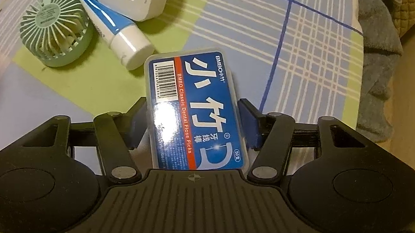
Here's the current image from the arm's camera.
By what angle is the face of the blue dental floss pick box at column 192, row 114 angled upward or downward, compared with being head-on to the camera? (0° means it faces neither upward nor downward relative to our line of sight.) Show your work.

Normal (right, down, forward): [0.02, -0.19, -0.98]
Result: 11° upward

